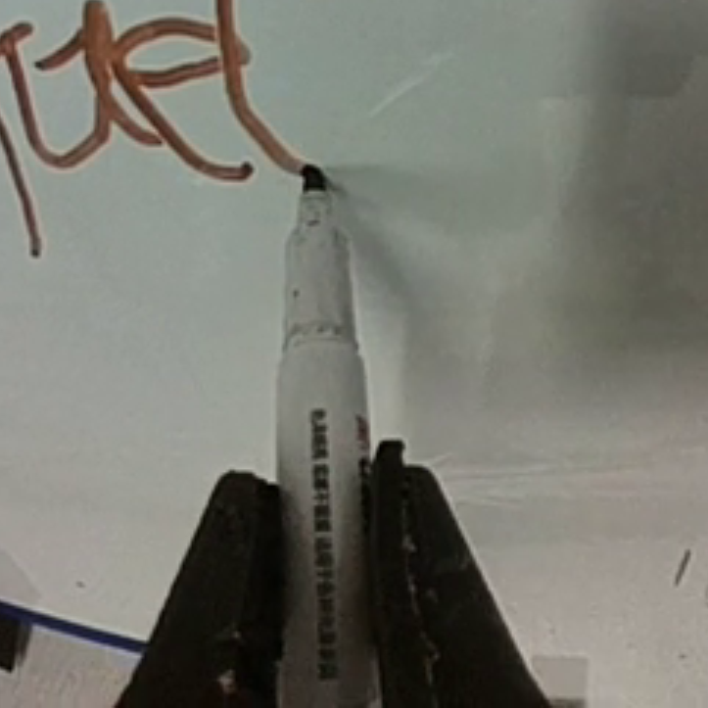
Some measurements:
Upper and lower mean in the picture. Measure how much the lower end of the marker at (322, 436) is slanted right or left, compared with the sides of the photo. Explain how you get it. Ends: lower (330, 707); upper (314, 165)
Result: right by 2°
